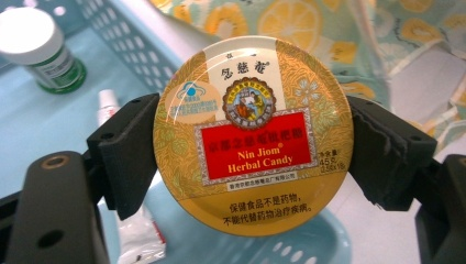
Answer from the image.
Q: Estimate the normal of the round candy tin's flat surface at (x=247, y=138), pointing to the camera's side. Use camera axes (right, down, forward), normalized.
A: x=0.03, y=0.03, z=-1.00
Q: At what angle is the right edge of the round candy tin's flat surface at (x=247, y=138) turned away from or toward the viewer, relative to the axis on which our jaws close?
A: away by 1 degree
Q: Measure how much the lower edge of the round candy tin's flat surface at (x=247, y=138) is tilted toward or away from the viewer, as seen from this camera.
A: away by 3 degrees
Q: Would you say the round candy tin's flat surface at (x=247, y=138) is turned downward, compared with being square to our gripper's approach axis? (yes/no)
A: no
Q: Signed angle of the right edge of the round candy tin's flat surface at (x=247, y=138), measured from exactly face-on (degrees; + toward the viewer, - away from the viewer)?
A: -5
